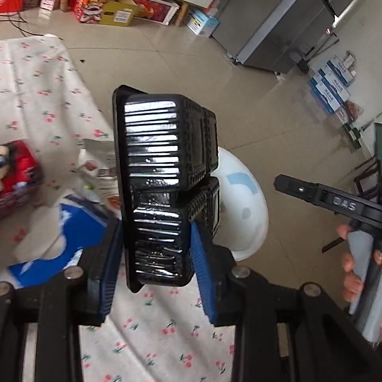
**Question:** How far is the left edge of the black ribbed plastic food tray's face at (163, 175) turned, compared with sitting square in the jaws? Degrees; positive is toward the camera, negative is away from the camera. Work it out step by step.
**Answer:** Normal (right, down, forward): (-0.09, 0.21, -0.97)
Line between the fingertips: (0.99, 0.00, 0.16)
Result: -14

